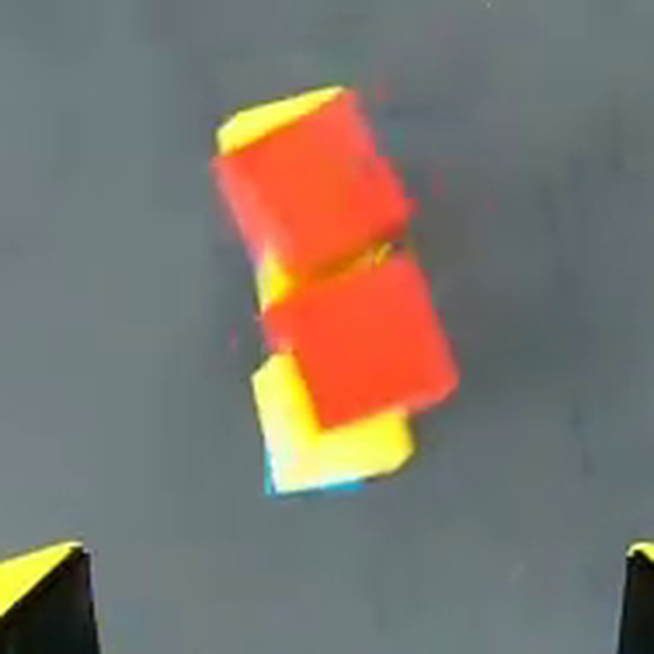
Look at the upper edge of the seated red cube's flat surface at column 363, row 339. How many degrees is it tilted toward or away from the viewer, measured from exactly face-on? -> 3° away
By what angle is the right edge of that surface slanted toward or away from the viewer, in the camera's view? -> 3° away
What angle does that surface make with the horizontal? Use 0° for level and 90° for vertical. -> 0°
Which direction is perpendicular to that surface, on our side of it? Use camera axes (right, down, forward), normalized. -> (0.00, -0.07, -1.00)
